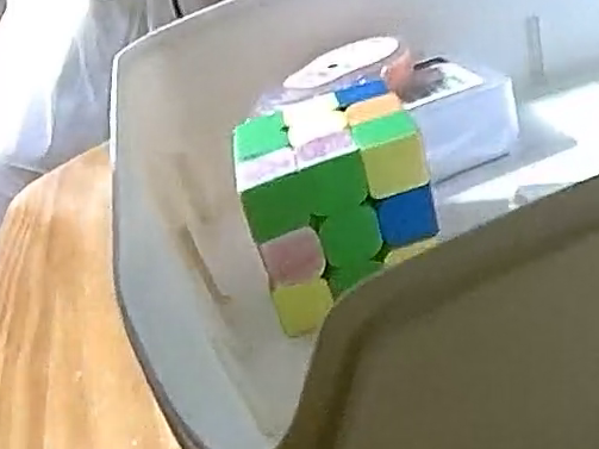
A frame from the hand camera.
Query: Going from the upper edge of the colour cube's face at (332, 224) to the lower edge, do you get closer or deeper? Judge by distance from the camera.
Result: deeper
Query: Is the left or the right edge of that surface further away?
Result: right
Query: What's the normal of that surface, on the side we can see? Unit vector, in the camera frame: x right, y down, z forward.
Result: x=0.11, y=0.44, z=-0.89
